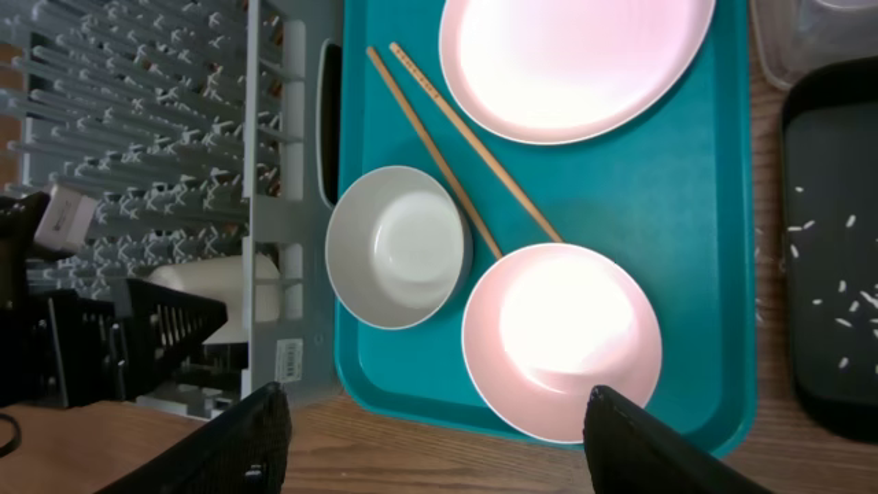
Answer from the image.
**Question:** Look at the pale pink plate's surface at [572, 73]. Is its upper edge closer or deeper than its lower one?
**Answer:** deeper

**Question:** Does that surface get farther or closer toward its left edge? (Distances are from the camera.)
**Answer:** farther

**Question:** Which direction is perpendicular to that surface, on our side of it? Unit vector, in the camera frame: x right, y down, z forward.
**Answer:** [-0.44, -0.09, -0.89]

